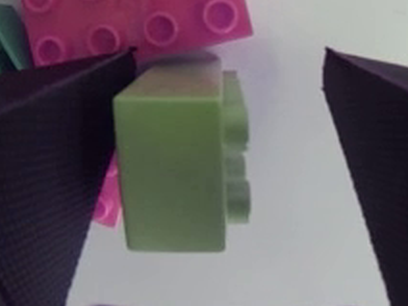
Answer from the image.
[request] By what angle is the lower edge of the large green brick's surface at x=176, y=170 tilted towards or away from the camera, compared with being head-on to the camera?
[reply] 22 degrees away from the camera
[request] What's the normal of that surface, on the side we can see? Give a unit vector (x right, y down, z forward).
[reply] [-0.04, 0.34, -0.94]
